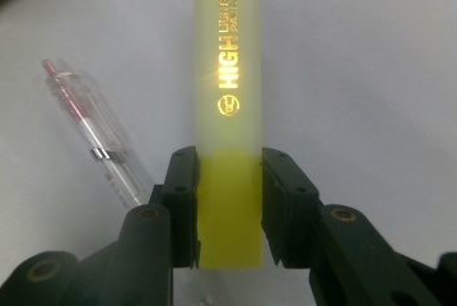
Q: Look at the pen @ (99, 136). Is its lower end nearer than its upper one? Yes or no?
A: Yes.
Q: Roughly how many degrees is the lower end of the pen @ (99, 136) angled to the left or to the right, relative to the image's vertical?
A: To the right by 31°.
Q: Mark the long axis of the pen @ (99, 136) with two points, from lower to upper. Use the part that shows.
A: (141, 206) and (51, 57)
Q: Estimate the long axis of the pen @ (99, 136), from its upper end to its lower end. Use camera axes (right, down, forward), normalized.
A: [0.56, 0.82, -0.10]
